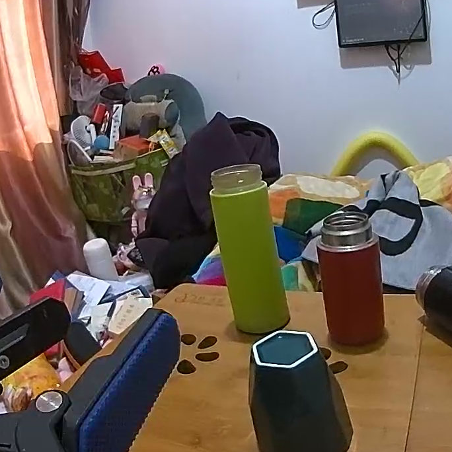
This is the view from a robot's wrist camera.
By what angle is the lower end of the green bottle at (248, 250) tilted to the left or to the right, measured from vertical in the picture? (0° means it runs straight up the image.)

10° to the right

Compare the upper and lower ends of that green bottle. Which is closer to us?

the upper end

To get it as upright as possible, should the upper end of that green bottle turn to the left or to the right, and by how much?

0°

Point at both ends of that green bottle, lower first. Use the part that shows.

(265, 333) and (235, 165)

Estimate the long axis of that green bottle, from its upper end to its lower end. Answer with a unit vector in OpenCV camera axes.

(0.17, 0.95, 0.27)

